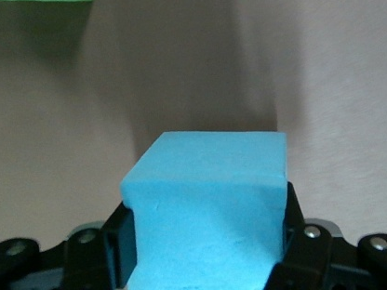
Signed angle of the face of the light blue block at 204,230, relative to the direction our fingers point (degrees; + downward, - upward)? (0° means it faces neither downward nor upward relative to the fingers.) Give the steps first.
Normal (right, down, forward): (-0.15, 0.34, -0.93)
Fingers: (0.10, -0.32, 0.94)
Result: 1
